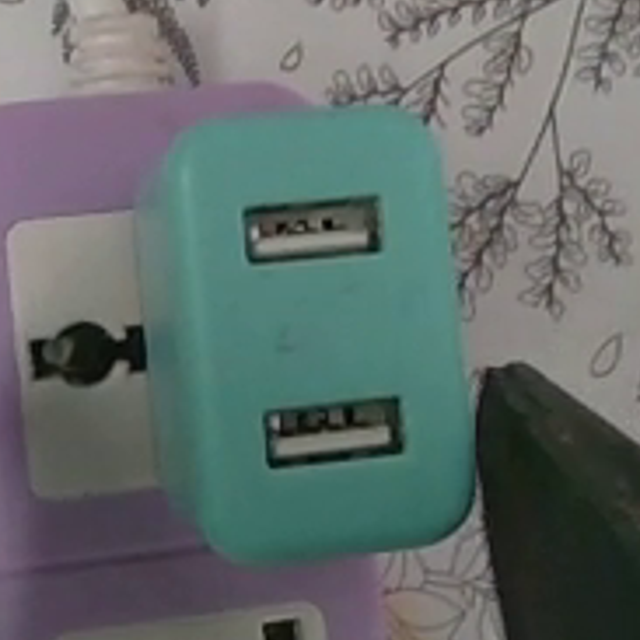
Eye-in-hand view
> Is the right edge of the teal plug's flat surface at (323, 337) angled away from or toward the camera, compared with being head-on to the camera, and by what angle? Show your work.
Normal (right, down, forward): (0.21, -0.02, -0.98)
Result: away by 12 degrees
